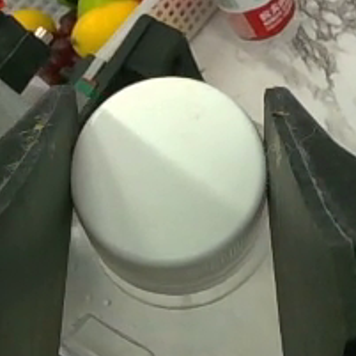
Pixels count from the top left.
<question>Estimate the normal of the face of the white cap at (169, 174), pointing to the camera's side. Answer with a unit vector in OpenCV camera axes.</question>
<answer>(-0.04, -0.38, -0.92)</answer>
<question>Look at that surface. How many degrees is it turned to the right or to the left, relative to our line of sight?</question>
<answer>Left by 3 degrees.</answer>
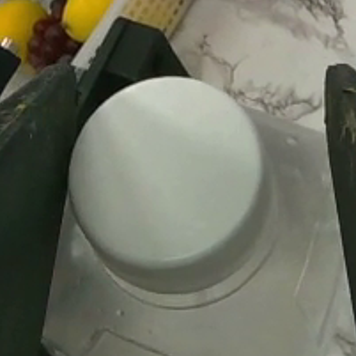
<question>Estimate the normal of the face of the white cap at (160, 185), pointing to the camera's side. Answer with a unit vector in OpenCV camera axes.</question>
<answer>(-0.19, -0.25, -0.95)</answer>
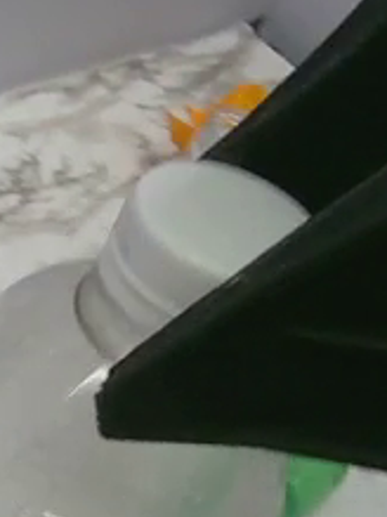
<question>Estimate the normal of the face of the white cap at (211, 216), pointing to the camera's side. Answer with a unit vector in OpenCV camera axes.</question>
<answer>(0.34, -0.79, -0.51)</answer>
